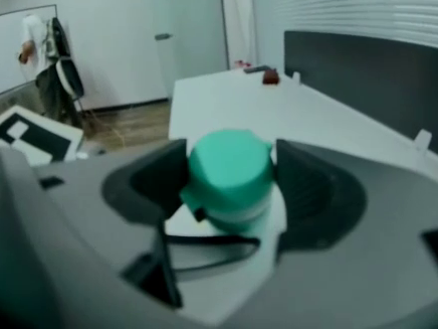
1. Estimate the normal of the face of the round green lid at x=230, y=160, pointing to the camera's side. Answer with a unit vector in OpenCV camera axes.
(-0.10, -0.32, -0.94)
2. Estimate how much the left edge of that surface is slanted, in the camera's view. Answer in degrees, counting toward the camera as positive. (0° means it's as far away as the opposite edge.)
-2
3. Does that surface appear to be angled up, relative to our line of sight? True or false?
true
